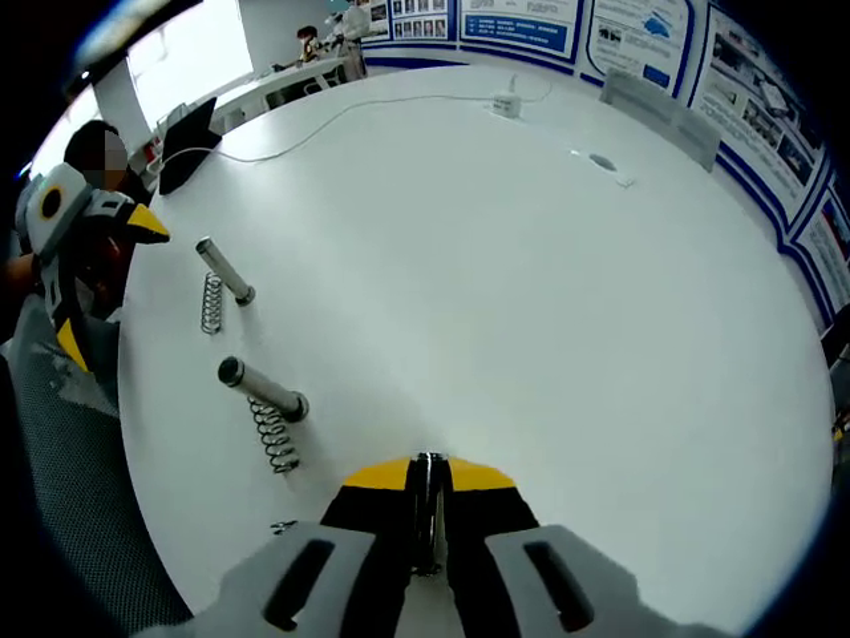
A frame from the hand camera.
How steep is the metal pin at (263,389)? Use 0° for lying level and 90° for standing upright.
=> 89 deg
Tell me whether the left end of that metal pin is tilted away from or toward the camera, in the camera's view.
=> Toward the camera
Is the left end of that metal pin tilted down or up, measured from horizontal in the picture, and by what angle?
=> Up by 29 deg
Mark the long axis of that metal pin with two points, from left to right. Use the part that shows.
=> (220,364) and (307,412)
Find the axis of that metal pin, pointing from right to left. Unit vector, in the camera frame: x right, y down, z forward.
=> [-0.03, -0.49, -0.87]
